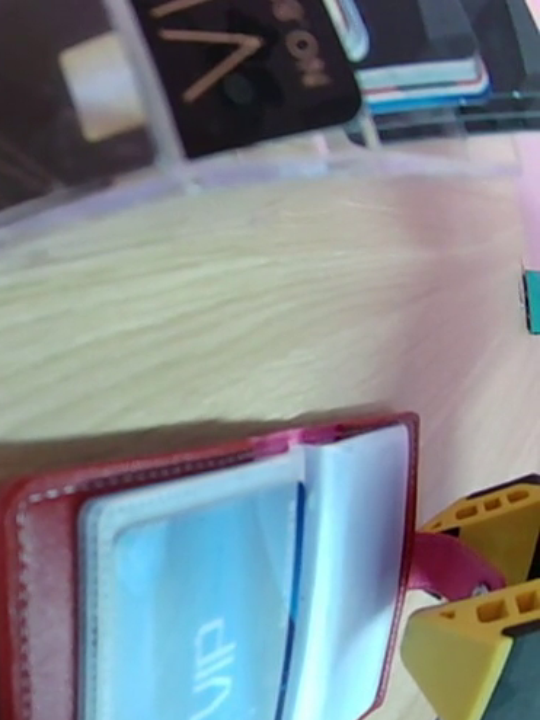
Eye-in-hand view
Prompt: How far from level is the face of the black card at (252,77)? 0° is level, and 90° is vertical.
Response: 67°.

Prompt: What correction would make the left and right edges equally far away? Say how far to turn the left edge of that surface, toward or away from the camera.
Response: Turn it toward the camera by 11°.

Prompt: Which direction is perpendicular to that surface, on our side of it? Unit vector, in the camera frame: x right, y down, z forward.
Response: [-0.19, 0.20, -0.96]

